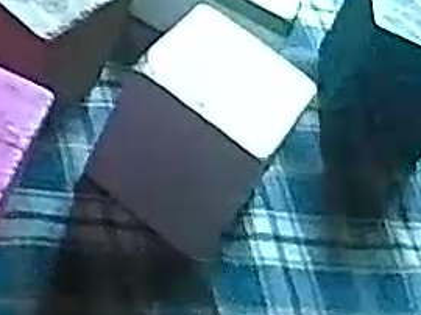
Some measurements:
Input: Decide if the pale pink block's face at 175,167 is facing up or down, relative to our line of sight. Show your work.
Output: Normal (right, down, forward): [-0.42, 0.48, -0.77]
Result: down
